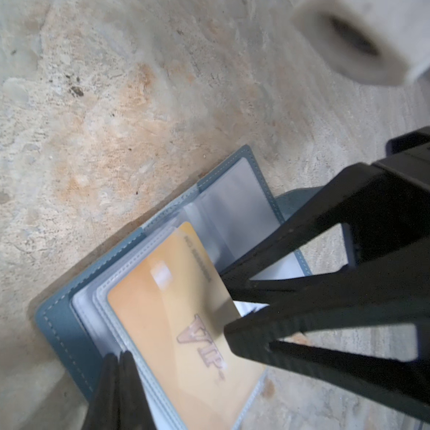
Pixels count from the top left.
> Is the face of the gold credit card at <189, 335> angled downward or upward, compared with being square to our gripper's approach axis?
Upward.
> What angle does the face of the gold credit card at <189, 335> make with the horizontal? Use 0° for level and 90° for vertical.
2°.
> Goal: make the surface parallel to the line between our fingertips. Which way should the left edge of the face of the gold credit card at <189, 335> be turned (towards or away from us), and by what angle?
Turn it 24° away from us.
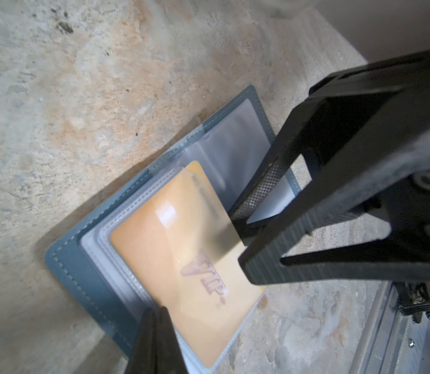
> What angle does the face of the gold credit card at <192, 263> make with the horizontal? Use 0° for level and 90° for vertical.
5°.
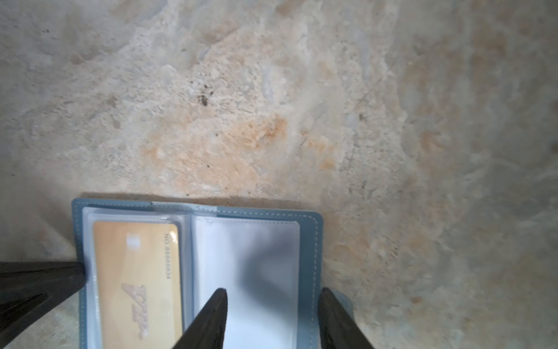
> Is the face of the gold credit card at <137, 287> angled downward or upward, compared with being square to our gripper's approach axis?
Upward.
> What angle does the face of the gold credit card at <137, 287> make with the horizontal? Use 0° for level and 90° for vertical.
1°.
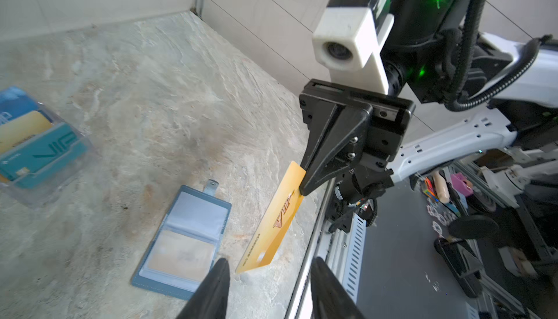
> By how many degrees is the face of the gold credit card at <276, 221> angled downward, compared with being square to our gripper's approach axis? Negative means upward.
2
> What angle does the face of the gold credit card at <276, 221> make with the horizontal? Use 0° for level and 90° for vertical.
56°.
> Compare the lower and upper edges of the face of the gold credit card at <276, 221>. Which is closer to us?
The upper edge.
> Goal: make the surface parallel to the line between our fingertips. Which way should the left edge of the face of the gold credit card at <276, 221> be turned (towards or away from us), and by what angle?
Turn it 45° away from us.
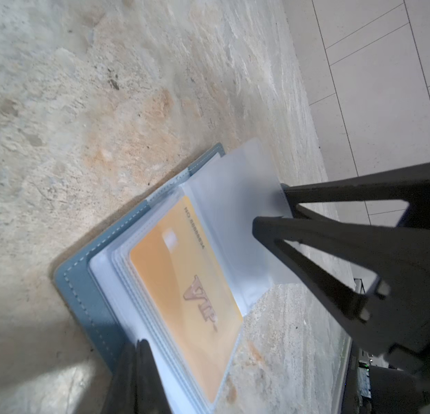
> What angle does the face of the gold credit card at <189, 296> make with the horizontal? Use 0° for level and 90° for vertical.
1°.
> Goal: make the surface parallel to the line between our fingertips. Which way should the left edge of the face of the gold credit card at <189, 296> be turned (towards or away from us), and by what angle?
Turn it 40° away from us.
